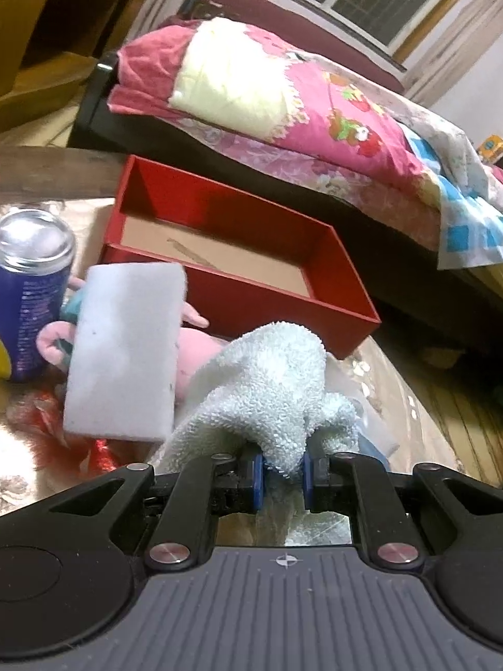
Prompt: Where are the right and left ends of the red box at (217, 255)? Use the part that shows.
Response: (312, 285) and (123, 228)

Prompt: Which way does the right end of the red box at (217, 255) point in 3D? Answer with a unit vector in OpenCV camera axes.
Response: (0.88, 0.20, 0.44)

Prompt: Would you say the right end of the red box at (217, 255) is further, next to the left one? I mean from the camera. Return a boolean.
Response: True

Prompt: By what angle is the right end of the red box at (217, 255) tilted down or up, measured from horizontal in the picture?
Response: Down by 17°.

